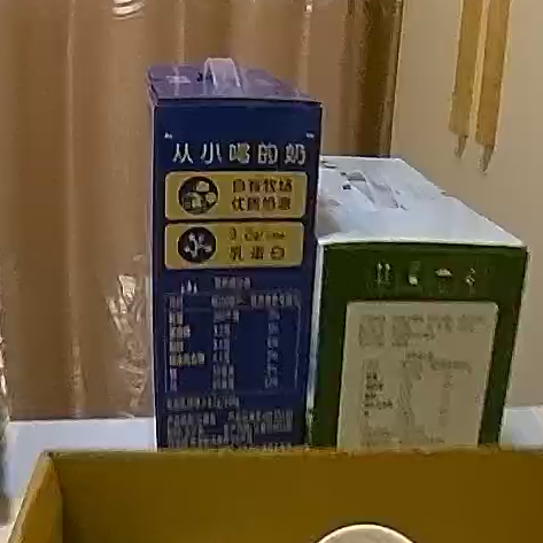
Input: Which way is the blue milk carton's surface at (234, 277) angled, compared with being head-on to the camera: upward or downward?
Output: Down.
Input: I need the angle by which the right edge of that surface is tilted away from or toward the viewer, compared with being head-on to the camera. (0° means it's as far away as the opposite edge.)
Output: Away by 7 deg.
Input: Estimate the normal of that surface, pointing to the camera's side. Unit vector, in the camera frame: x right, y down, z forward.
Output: x=0.16, y=0.30, z=-0.94
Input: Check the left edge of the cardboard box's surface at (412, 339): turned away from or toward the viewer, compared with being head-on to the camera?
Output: Toward.
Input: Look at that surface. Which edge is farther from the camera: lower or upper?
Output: Lower.
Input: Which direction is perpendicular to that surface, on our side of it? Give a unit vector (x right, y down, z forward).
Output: x=0.12, y=0.29, z=-0.95
